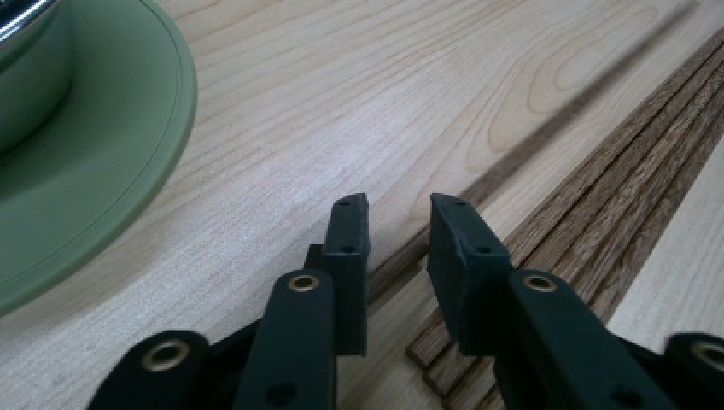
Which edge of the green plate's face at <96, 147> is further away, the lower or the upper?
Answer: Upper
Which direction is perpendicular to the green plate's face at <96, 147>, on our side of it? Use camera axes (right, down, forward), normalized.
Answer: [0.16, -0.47, -0.87]
